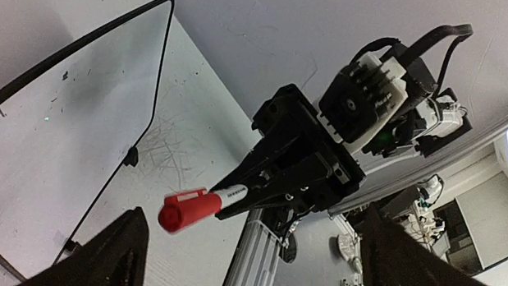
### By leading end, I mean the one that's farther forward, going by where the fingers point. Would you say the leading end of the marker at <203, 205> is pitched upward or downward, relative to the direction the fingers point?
down

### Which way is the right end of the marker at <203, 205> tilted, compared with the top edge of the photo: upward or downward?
up

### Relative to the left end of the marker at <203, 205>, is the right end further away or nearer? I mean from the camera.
further away

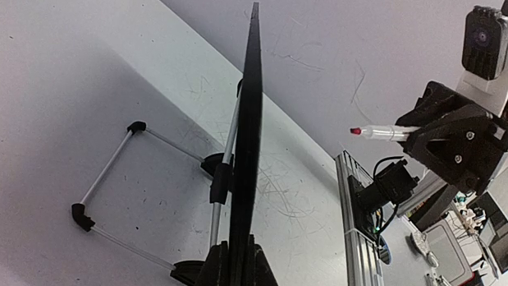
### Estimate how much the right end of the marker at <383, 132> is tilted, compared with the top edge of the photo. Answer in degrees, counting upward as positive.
-2

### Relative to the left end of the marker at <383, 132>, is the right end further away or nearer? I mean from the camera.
further away

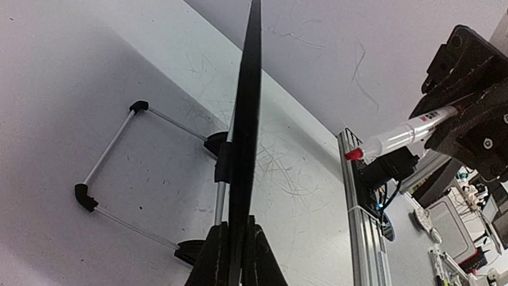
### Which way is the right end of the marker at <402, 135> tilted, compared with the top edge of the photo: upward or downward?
up

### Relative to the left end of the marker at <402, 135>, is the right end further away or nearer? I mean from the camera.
further away

